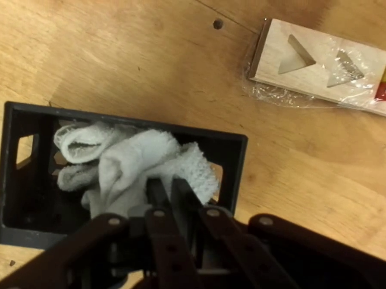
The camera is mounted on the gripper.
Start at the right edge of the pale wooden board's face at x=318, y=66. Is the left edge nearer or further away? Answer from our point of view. Nearer.
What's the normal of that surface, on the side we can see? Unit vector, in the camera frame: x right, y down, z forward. (0.29, 0.13, -0.95)
